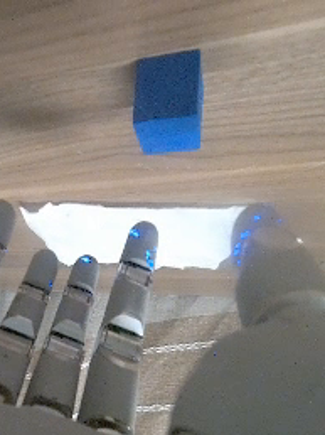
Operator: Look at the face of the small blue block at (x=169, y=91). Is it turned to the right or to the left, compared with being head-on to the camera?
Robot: left
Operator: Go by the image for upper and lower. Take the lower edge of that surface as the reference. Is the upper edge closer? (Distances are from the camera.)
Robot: no
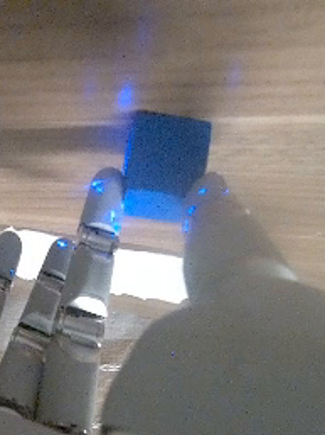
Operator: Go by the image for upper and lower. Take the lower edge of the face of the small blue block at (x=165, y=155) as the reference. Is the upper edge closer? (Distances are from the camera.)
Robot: no
